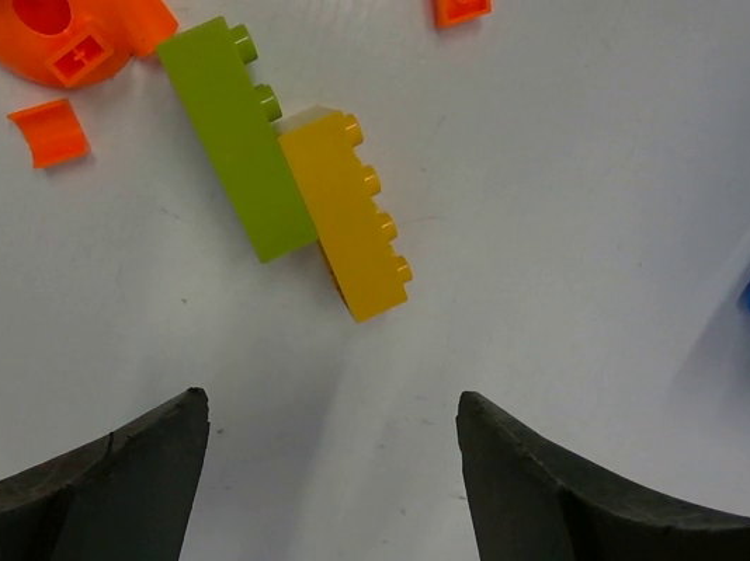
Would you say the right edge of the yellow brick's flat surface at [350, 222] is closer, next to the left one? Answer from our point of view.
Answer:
No.
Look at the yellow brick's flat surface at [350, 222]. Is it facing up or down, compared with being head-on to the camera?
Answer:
Down.
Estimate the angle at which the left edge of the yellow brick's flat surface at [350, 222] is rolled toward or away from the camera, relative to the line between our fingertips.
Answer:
16 degrees toward the camera.
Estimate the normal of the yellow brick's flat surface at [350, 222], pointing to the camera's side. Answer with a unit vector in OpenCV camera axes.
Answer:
(0.30, 0.33, -0.90)
